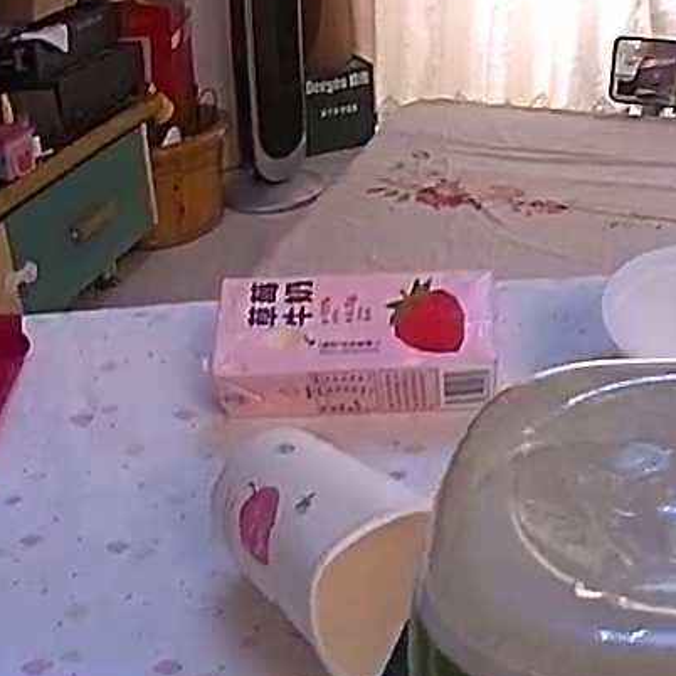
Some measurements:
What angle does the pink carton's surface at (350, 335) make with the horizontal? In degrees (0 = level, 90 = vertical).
24°
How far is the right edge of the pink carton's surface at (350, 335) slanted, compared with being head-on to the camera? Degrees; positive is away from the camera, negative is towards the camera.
-7
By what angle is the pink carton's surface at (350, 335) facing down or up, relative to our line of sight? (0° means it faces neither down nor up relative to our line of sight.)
up by 35°
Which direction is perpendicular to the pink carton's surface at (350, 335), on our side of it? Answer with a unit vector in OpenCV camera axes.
(-0.10, -0.57, -0.82)
